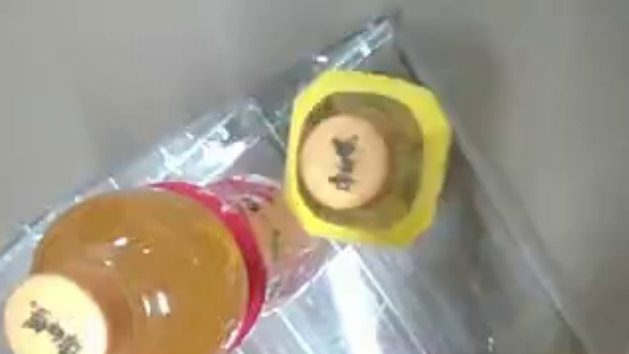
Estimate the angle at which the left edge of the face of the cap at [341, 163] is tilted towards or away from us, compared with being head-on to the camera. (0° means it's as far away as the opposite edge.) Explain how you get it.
Normal (right, down, forward): x=-0.11, y=0.04, z=-0.99
Result: 4 degrees away.
